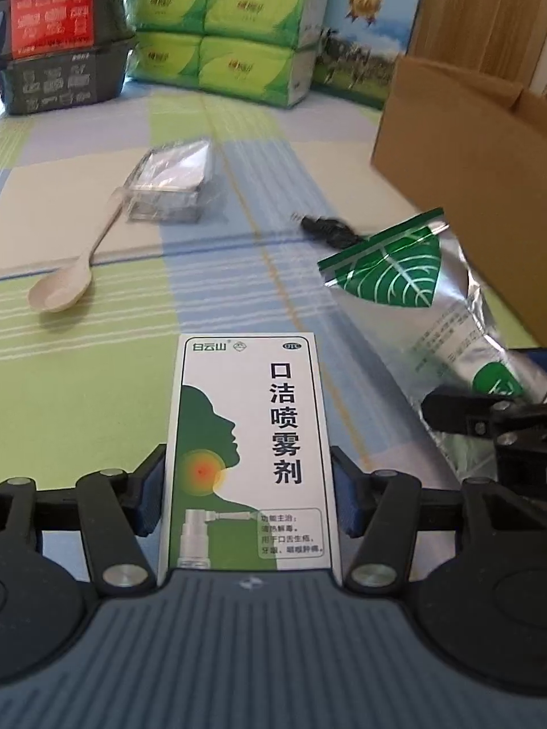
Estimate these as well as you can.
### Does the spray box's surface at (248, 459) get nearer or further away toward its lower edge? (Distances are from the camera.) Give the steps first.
Normal (right, down, forward): x=0.05, y=-0.60, z=-0.79
Result: nearer

